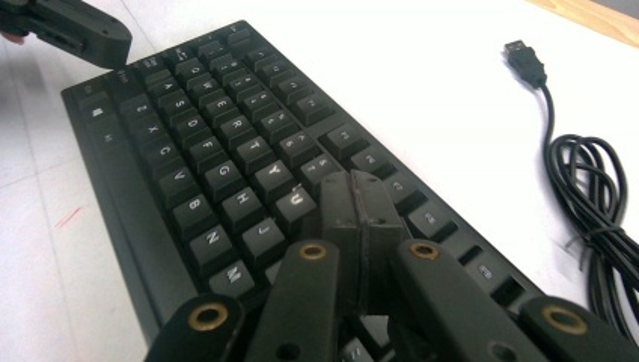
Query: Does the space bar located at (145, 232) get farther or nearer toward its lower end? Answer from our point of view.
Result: nearer
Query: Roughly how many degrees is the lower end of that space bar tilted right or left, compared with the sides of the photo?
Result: right by 22°
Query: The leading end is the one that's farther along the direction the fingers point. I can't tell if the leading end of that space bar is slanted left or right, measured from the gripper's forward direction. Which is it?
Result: left
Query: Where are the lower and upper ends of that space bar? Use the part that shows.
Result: (180, 315) and (111, 147)
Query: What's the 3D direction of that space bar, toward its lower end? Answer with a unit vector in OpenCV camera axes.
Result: [0.56, 0.67, -0.48]
